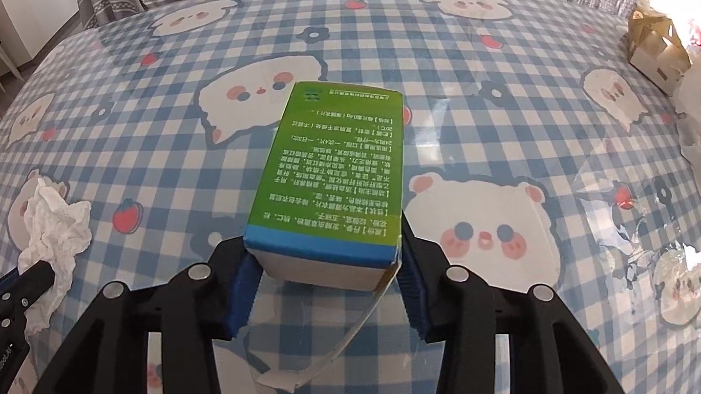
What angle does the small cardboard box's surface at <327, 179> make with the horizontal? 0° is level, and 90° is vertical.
2°
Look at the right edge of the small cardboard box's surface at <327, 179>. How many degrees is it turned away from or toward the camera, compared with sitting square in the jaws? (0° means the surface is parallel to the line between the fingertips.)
Toward the camera by 1°
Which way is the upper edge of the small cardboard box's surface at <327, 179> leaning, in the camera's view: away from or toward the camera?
Away from the camera
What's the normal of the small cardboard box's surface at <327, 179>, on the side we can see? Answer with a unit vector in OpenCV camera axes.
[0.03, -0.47, -0.88]
